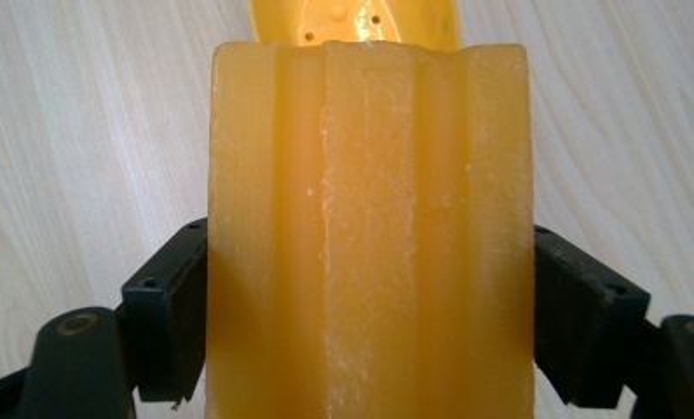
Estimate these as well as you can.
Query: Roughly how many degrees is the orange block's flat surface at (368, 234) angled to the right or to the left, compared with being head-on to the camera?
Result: 5° right
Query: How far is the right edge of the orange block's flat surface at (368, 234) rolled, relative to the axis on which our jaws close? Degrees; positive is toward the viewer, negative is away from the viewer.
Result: 2
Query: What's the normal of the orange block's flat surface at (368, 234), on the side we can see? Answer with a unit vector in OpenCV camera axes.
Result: x=0.04, y=-0.04, z=-1.00
